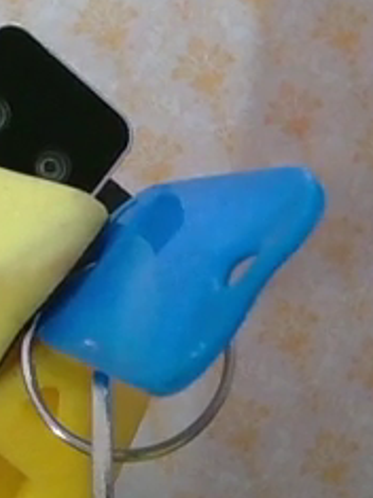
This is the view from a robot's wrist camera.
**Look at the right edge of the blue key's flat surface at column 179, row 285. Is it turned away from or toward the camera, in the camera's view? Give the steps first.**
Normal (right, down, forward): x=-0.75, y=-0.57, z=-0.35
Result: toward

